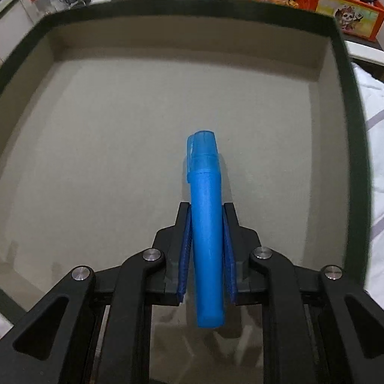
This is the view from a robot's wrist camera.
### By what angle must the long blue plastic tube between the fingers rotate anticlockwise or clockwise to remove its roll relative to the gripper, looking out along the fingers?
turn it clockwise by 3°

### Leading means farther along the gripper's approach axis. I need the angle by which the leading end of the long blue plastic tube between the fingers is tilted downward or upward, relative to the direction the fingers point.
upward by 50°

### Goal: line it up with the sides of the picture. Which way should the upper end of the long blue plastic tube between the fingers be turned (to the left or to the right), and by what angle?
turn it to the right by 3°

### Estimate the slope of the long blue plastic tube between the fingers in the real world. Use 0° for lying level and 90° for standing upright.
1°

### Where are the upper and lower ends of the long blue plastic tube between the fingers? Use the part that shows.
<202, 130> and <211, 327>

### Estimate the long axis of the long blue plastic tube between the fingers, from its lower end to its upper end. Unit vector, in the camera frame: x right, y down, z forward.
[-0.02, -0.96, 0.27]

